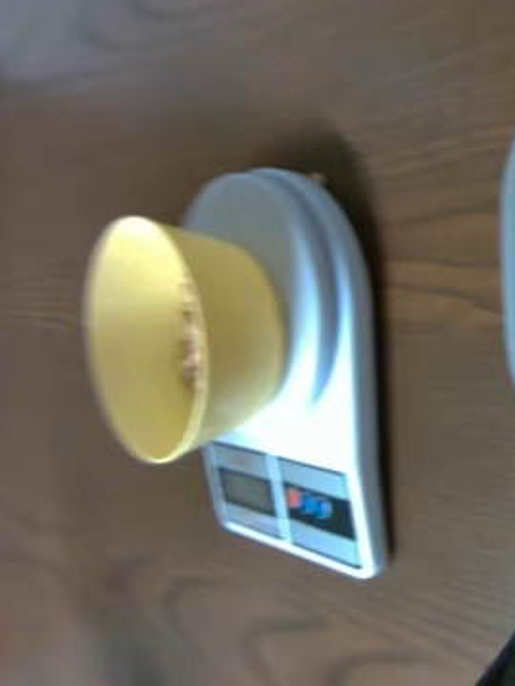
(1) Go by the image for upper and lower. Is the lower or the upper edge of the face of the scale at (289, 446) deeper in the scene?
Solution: the lower edge
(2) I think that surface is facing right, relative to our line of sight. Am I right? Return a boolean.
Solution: false
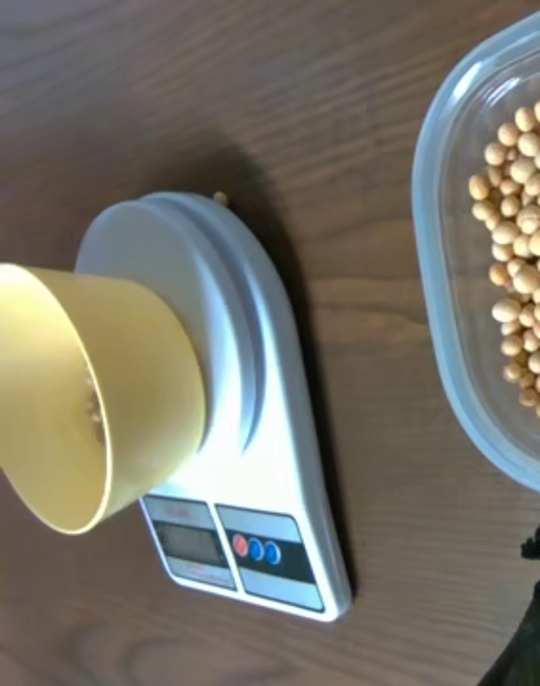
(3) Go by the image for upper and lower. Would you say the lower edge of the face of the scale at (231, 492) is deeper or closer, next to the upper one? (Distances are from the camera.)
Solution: deeper
